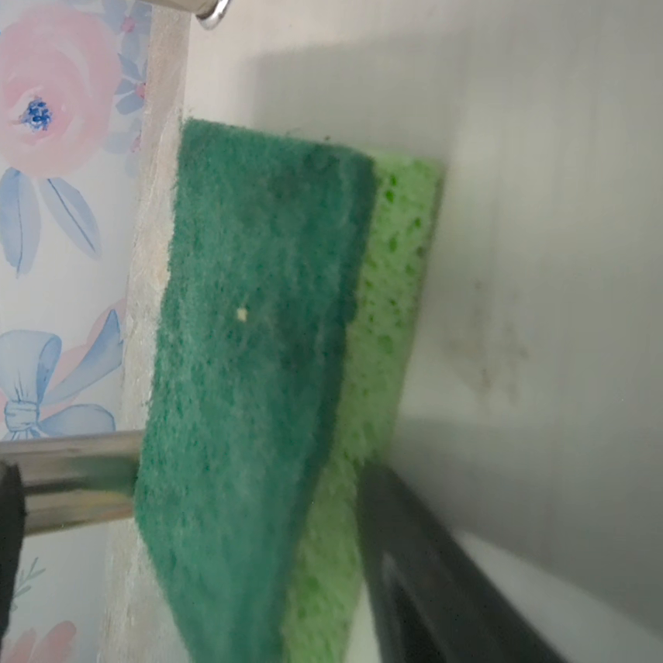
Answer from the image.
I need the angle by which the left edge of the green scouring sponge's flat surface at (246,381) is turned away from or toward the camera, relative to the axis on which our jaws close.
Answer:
Away by 65°
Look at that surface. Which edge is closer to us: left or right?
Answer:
Right
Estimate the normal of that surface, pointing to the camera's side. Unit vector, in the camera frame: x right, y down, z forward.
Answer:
x=-0.76, y=0.05, z=-0.65
